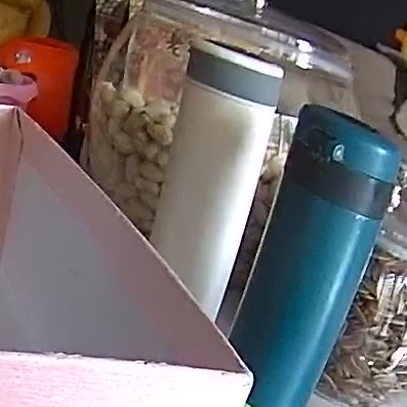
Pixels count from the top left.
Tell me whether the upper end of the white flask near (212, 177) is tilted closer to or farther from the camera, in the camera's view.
closer to the camera
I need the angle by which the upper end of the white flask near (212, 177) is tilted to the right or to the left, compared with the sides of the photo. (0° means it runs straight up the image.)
13° to the right
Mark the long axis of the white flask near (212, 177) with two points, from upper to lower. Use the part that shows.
(238, 50) and (178, 305)
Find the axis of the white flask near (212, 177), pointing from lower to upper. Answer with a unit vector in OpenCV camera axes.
[0.28, -0.92, -0.29]
